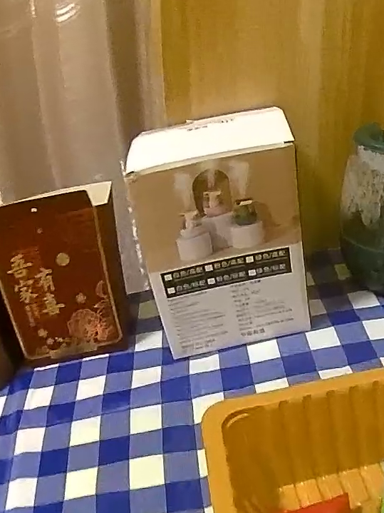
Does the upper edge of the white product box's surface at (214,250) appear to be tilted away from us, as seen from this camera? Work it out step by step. Normal (right, down, forward): x=0.00, y=0.46, z=-0.89
Result: No.
